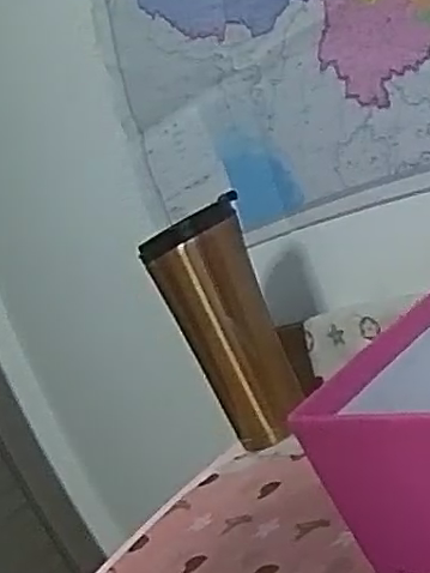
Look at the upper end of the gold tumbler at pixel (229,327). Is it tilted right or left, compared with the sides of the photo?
left
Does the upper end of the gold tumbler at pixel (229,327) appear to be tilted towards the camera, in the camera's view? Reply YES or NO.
YES
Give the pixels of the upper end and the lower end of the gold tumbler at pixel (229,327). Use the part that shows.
(182,214) and (282,439)
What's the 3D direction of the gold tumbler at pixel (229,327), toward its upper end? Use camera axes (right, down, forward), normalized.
(-0.43, -0.89, -0.16)
